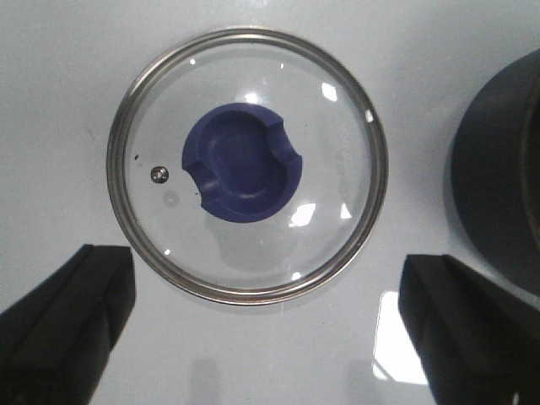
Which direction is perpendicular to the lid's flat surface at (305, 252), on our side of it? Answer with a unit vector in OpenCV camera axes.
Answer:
x=0.00, y=0.04, z=-1.00
